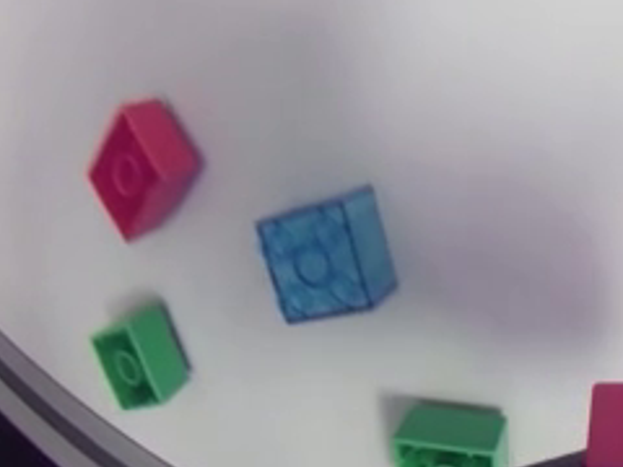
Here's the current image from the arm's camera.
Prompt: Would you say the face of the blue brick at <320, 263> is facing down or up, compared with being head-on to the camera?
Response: down

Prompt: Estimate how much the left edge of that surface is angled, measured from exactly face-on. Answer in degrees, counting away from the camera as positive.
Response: 30

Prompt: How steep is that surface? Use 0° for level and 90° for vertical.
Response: 1 degree

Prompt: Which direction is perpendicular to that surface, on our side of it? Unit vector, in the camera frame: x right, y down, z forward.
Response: [-0.49, 0.25, -0.83]

